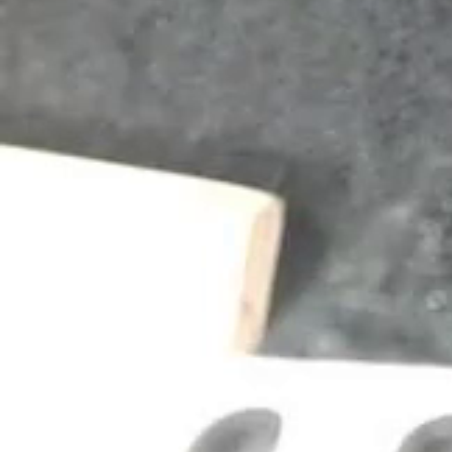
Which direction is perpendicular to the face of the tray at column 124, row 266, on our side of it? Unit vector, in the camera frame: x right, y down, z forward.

(-0.43, 0.26, -0.87)

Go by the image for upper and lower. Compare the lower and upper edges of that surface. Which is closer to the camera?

upper

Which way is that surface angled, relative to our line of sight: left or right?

left

